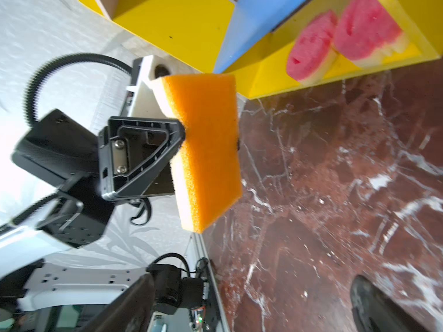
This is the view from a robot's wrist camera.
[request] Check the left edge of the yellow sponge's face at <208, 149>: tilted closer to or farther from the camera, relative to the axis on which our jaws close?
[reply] Closer to the camera.
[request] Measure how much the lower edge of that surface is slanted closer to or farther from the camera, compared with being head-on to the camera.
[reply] Farther from the camera by 3°.
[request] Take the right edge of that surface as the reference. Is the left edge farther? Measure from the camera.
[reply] No.
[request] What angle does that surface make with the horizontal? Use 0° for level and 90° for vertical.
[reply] 64°.
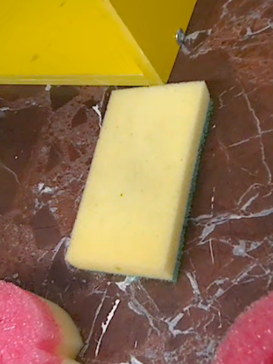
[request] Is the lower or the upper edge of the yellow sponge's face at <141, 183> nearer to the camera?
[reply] The lower edge.
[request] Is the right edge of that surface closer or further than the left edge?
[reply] Closer.
